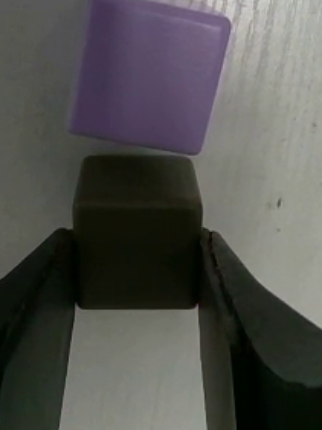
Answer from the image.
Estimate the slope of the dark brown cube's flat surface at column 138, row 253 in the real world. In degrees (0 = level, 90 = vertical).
1°
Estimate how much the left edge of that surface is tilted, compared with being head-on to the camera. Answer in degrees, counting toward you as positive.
2
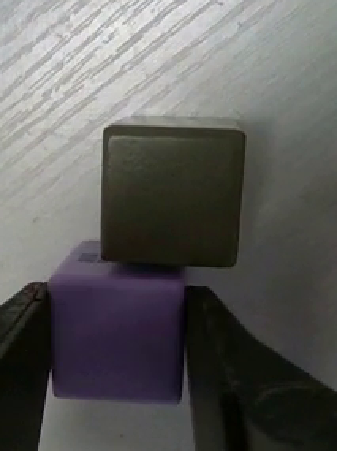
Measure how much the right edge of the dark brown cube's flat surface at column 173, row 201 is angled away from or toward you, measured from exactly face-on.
toward by 4°
